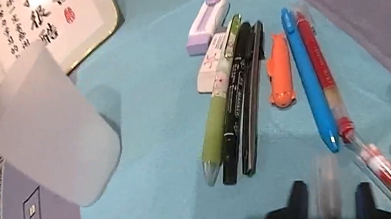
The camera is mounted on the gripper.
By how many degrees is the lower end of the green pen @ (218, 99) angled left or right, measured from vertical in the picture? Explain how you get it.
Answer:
Ends: lower (209, 185); upper (236, 14)
Result: Left by 9°
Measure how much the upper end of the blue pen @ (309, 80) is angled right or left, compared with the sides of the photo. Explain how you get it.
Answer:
Ends: upper (283, 8); lower (336, 152)
Result: Left by 20°
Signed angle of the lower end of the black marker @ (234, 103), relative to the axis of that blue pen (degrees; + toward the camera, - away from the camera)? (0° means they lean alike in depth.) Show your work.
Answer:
Ends: lower (230, 184); upper (245, 22)
Axis, upper to lower (right, down, forward): x=-0.15, y=0.84, z=-0.53
Other ends: lower (336, 152); upper (283, 8)
Other axis, upper to lower: x=0.02, y=0.79, z=-0.62
Result: -4
